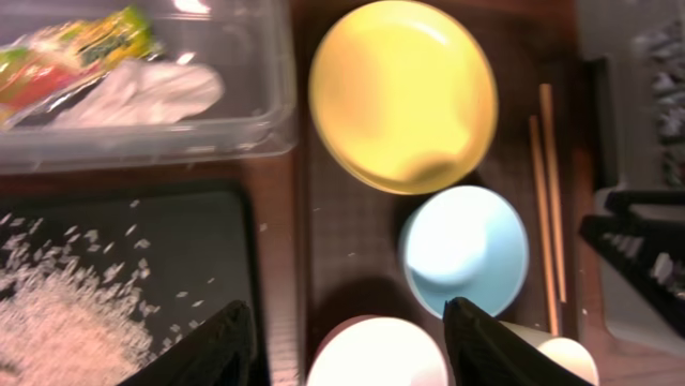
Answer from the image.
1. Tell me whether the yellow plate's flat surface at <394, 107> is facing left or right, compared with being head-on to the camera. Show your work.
Normal (right, down, forward): [0.21, -0.04, -0.98]
Result: Right
